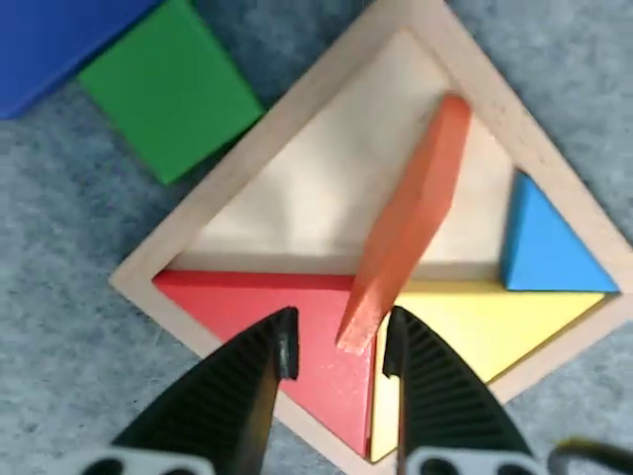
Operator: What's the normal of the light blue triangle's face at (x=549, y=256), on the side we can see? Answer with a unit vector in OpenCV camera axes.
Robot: (-0.01, 0.32, -0.95)
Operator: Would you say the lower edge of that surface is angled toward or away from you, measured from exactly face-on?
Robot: away
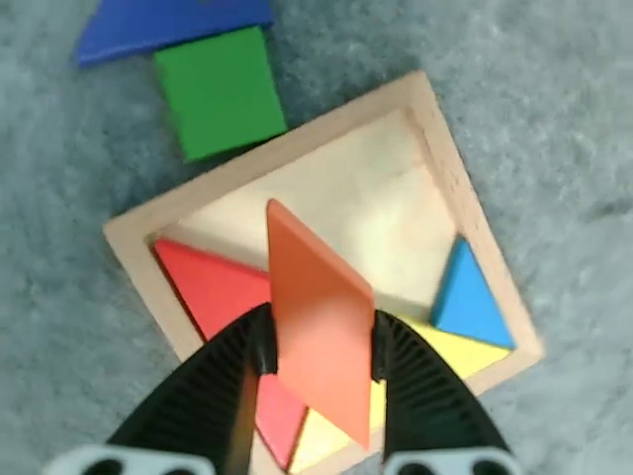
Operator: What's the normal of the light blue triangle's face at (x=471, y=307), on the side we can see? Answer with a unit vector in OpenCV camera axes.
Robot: (0.15, 0.10, -0.98)
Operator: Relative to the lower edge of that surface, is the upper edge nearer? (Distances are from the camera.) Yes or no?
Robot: yes
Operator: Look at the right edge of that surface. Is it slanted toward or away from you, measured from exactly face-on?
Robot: away
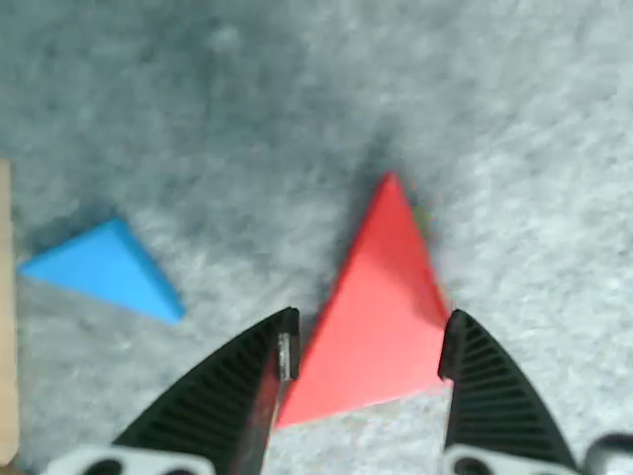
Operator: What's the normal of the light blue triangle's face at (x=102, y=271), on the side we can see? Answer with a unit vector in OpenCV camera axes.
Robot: (-0.07, 0.43, -0.90)
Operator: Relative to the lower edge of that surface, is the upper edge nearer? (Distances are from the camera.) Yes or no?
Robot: yes
